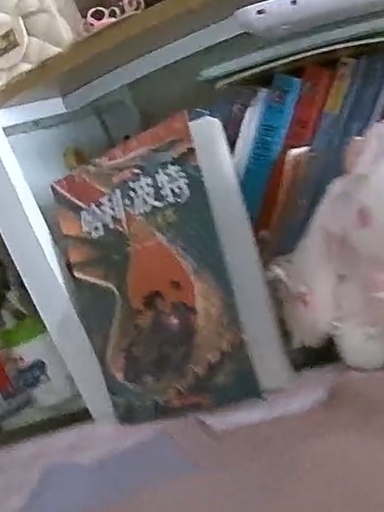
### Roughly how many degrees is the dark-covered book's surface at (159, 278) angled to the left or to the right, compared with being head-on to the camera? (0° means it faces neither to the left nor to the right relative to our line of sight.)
To the left by 41°

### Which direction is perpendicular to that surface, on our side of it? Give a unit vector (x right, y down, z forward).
x=-0.61, y=0.11, z=-0.78

